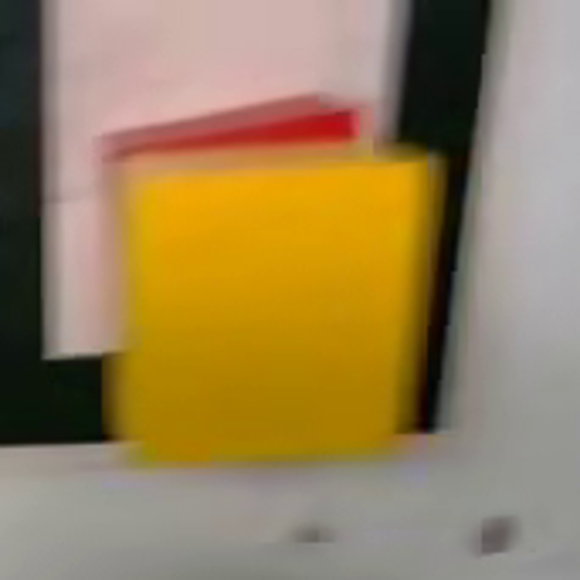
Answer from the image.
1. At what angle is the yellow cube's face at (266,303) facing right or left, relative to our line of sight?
3 degrees right
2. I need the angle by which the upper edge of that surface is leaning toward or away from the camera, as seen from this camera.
12 degrees toward the camera
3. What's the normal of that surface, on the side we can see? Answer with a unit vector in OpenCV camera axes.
[0.07, 0.19, -0.98]
